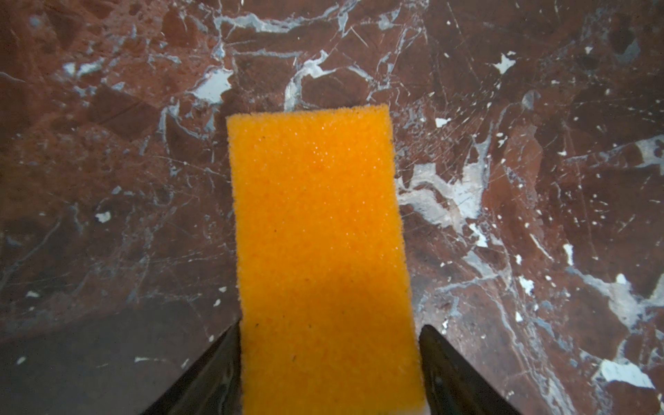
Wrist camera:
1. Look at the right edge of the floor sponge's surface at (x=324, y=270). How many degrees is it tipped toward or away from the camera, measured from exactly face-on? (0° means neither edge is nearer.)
3 degrees away
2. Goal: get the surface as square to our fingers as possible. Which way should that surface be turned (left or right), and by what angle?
turn it 4 degrees left
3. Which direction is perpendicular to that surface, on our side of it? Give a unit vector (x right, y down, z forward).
(0.08, -0.12, -0.99)
